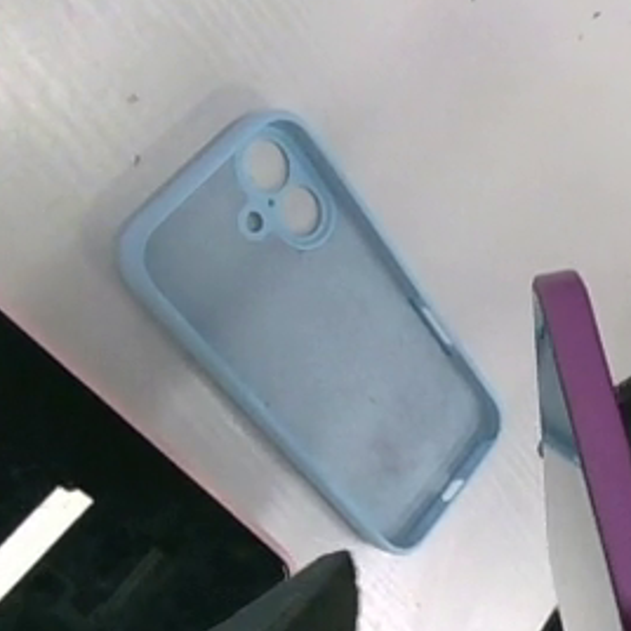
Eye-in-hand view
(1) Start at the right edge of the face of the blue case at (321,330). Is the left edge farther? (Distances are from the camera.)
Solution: Nope
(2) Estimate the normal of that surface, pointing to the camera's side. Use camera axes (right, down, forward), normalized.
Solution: (0.57, 0.04, -0.82)
